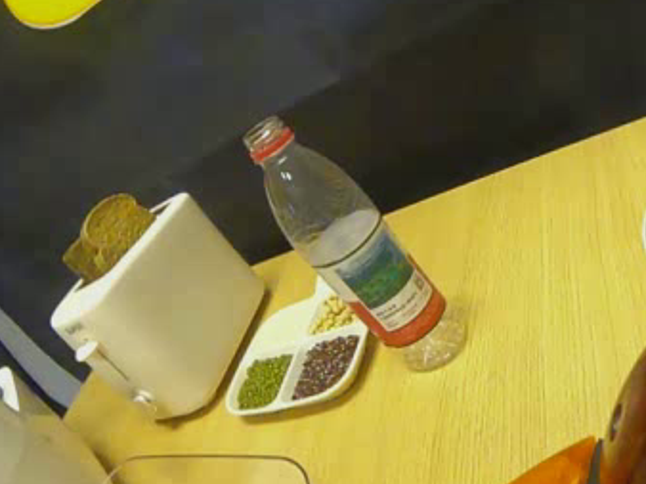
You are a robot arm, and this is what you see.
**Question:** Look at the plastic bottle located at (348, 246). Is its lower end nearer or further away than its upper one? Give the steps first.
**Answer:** Ends: lower (449, 360); upper (257, 125)
Axis, upper to lower (right, down, forward): (0.59, 0.78, 0.23)
Result: Further away.

